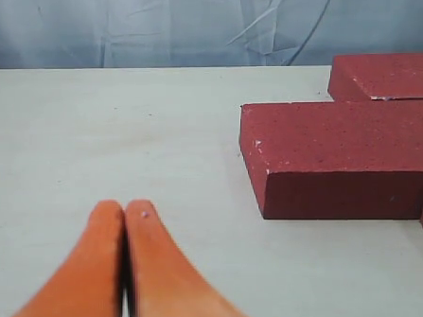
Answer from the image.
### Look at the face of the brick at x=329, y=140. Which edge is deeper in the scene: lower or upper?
The upper edge

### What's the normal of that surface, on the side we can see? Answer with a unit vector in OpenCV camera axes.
x=0.06, y=-0.83, z=-0.55

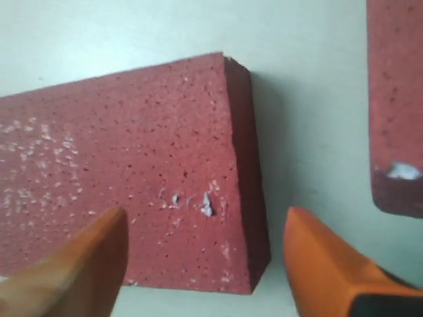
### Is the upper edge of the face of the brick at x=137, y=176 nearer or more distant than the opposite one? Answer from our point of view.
Nearer

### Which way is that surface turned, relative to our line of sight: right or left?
Left

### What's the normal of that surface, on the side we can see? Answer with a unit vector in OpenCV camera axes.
x=-0.36, y=0.11, z=-0.92

